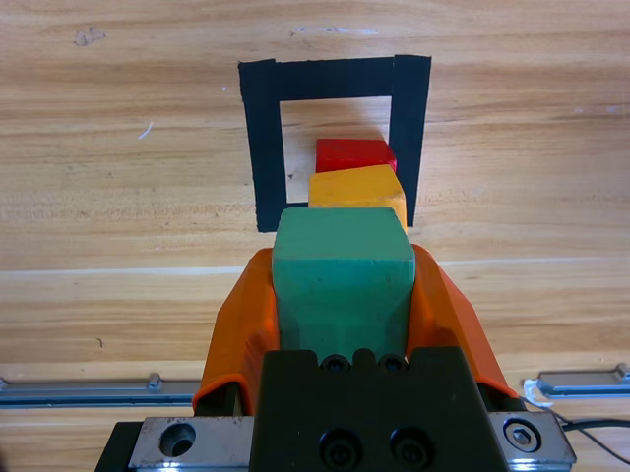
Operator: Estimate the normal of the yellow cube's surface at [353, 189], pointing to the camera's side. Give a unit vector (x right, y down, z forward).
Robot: [-0.16, -0.82, -0.55]
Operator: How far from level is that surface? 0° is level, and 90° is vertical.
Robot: 85 degrees
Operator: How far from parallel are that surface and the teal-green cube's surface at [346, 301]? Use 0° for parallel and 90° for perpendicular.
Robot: 76 degrees
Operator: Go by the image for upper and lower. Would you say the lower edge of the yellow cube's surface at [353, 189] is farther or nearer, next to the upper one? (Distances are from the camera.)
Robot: Nearer
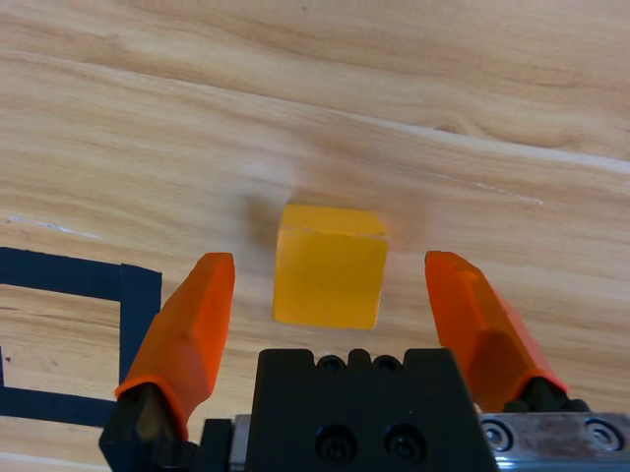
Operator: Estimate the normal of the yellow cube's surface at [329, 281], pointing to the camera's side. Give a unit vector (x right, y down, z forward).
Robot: [0.06, 0.26, -0.96]
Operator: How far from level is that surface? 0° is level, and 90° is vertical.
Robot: 5 degrees
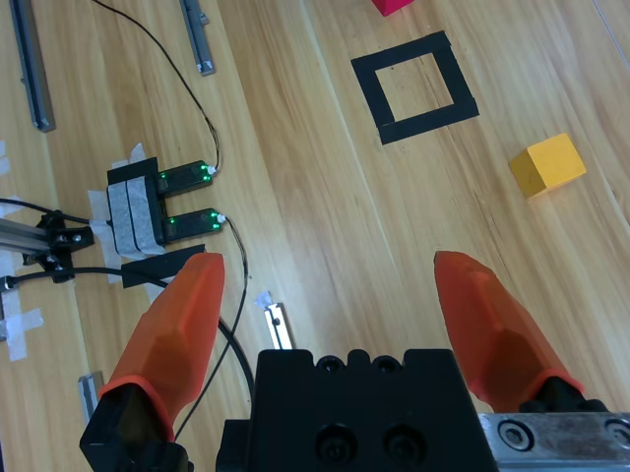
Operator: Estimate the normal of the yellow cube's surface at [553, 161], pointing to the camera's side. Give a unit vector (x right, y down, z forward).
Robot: [-0.09, -0.17, -0.98]
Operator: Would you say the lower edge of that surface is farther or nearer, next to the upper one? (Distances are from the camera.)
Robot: Nearer
